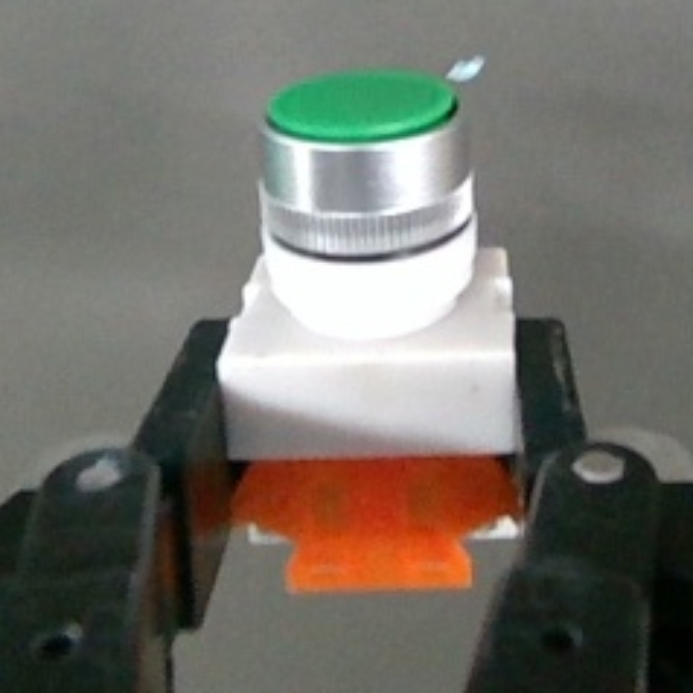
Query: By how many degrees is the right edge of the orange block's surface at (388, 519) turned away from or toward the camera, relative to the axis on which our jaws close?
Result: 7° toward
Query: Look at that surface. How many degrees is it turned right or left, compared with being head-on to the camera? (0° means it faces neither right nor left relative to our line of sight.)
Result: 11° left
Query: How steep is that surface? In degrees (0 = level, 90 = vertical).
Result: 58°
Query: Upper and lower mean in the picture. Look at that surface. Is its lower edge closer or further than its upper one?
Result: Closer
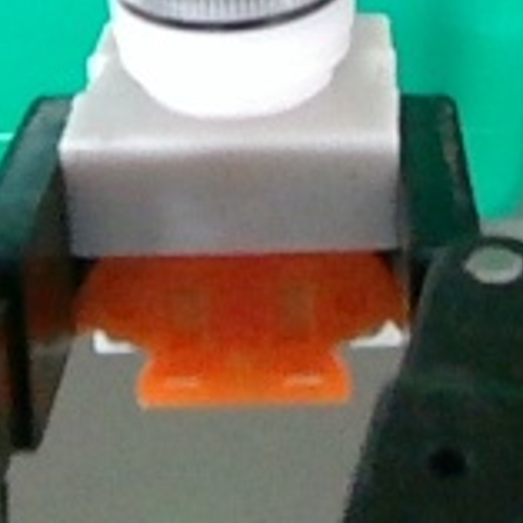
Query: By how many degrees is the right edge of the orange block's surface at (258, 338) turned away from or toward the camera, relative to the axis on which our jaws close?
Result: 7° toward
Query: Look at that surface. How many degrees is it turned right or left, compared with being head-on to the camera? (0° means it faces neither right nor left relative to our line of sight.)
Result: 11° left
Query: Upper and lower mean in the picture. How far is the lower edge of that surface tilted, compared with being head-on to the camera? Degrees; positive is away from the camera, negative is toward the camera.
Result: -1
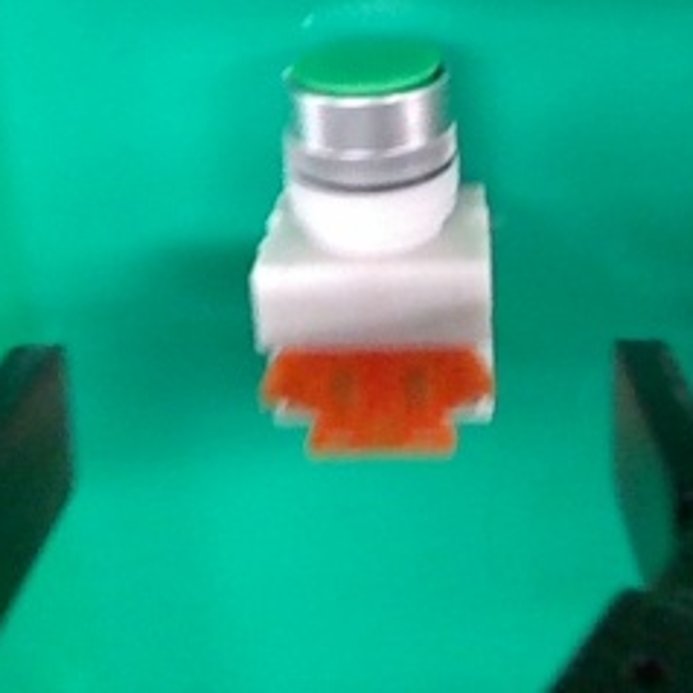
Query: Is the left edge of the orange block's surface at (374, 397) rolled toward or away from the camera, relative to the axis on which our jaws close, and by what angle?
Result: 4° away
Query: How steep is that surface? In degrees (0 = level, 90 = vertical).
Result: 10°
